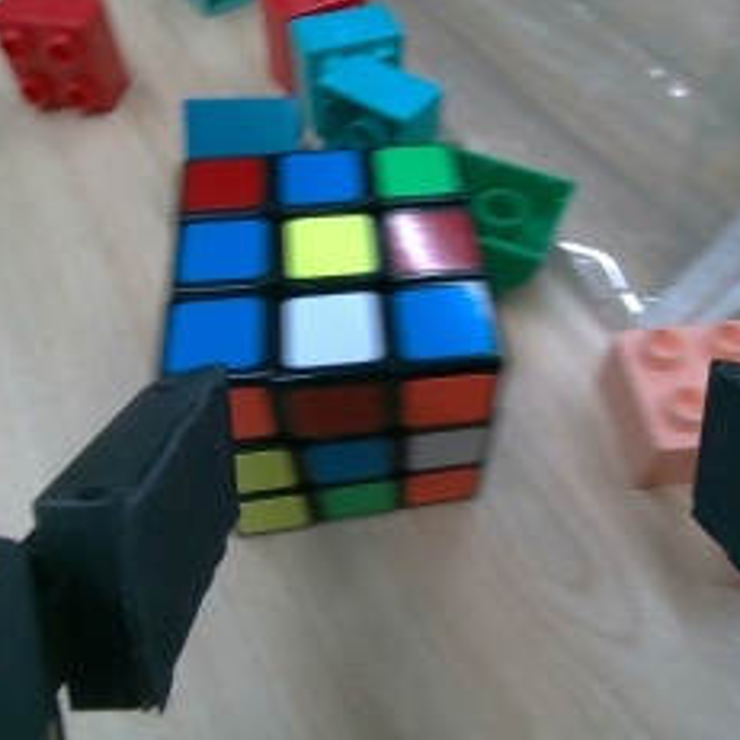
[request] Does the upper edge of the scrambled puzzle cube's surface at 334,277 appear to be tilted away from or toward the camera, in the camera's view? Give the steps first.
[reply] Normal (right, down, forward): x=-0.03, y=-0.58, z=-0.82
Result: Away
